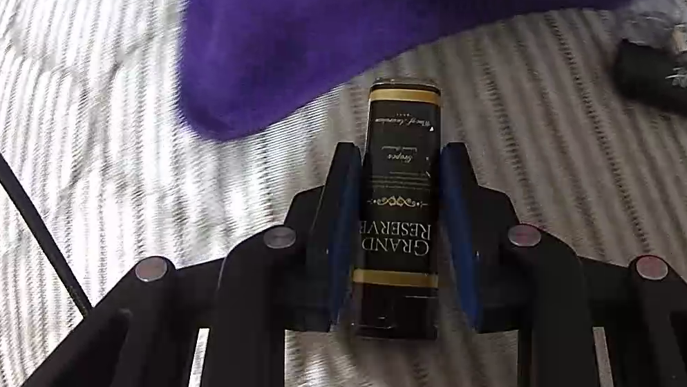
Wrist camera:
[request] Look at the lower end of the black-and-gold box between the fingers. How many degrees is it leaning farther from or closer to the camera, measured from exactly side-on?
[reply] 6° closer.
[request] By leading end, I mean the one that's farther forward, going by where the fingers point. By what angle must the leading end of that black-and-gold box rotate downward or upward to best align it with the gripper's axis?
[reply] Turn it 47° down.
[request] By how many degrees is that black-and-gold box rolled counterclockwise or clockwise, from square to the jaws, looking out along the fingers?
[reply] 4° CW.
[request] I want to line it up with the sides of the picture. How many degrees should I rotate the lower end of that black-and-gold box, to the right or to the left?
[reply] Turn it 3° right.
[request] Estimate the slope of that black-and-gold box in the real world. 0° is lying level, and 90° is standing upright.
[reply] 5°.
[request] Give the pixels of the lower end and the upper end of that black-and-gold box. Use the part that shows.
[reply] (392, 339) and (405, 80)
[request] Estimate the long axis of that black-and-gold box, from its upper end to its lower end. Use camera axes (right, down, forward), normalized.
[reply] (-0.09, 0.99, -0.13)
